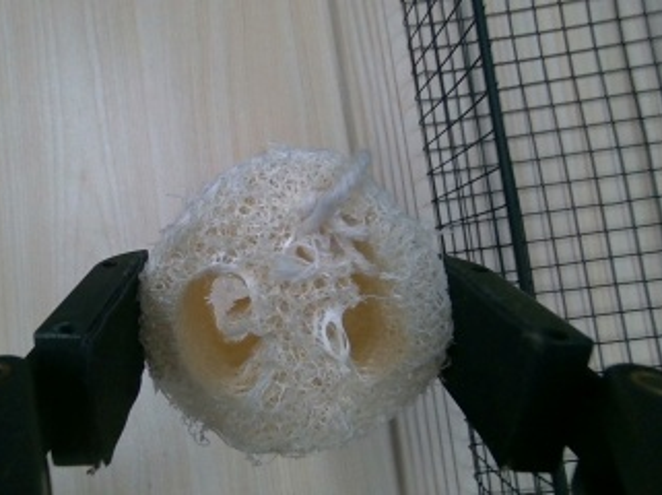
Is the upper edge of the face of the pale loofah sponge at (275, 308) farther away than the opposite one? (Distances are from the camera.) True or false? False.
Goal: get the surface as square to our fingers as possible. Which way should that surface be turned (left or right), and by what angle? Turn it 7° right.
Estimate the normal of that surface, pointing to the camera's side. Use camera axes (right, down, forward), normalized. [0.08, 0.17, -0.98]
